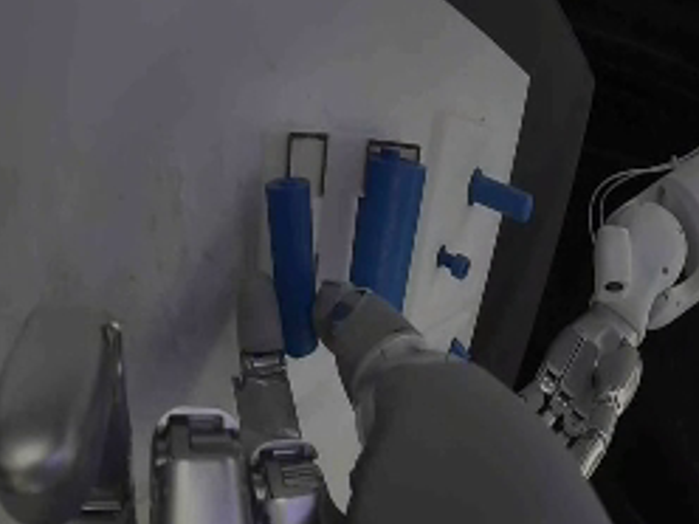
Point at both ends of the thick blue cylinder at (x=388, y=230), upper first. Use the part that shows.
(x=397, y=153) and (x=378, y=305)
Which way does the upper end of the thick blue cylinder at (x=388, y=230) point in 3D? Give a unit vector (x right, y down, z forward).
x=0.11, y=-0.94, z=-0.31
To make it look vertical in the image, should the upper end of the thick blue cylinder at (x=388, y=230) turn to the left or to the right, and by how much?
Turn it left by 7 degrees.
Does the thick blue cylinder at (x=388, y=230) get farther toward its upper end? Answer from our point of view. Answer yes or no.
No.
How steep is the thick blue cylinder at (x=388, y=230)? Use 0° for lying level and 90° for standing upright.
0 degrees.
